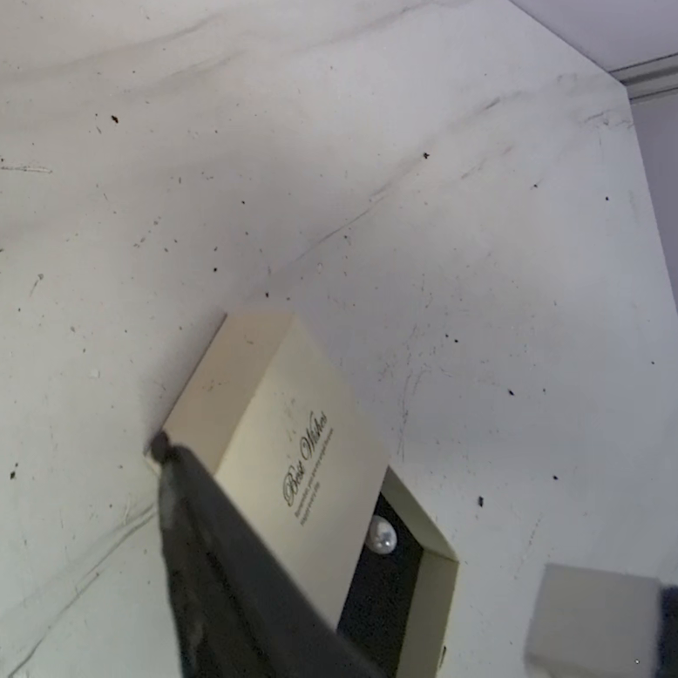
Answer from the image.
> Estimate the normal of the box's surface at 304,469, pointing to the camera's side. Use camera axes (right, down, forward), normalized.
x=0.84, y=-0.06, z=-0.54
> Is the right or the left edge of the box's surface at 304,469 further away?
The right edge
